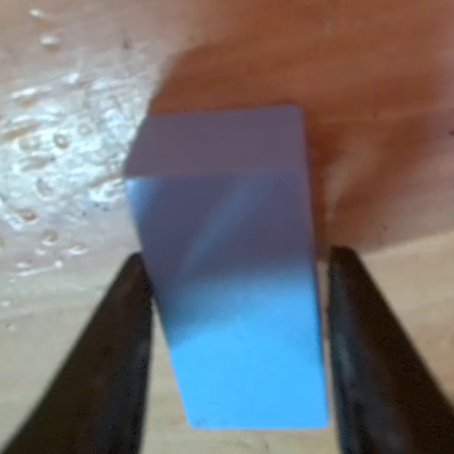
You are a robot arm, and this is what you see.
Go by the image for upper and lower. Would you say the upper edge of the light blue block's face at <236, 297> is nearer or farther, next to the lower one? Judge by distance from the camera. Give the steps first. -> Normal (right, down, forward): (-0.08, 0.70, -0.71)
Result: nearer
